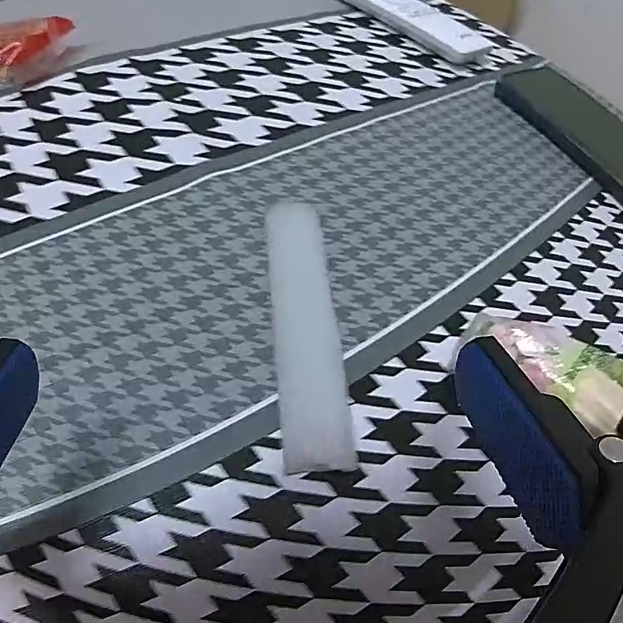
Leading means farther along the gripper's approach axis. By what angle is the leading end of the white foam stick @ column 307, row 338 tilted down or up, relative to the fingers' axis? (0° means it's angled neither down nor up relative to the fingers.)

30 deg up

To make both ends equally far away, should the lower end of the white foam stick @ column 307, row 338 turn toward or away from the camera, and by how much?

turn it 30 deg away from the camera

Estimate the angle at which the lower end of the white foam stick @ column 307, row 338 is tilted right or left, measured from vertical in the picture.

5 deg right

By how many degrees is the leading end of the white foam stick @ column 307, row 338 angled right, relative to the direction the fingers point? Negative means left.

-1

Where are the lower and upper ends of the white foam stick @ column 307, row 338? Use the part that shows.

column 318, row 473 and column 293, row 201

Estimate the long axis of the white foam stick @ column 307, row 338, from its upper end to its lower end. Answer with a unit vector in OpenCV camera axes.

(0.10, 0.85, -0.52)

